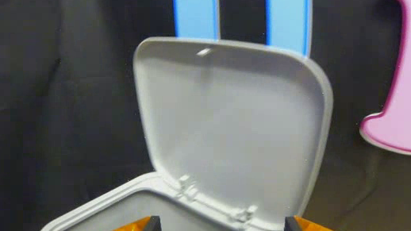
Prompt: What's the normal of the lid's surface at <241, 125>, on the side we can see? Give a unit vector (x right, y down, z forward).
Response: [-0.61, 0.38, -0.70]

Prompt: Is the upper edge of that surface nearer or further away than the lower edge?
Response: Nearer

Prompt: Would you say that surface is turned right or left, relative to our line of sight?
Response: Left

